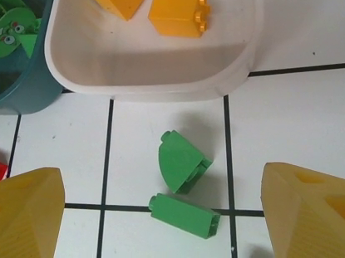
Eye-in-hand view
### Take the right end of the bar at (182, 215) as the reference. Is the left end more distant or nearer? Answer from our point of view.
More distant

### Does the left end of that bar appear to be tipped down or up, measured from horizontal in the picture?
Up

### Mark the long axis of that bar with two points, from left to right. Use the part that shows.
(149, 201) and (217, 229)

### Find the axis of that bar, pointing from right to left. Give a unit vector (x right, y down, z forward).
(-0.90, -0.26, 0.34)

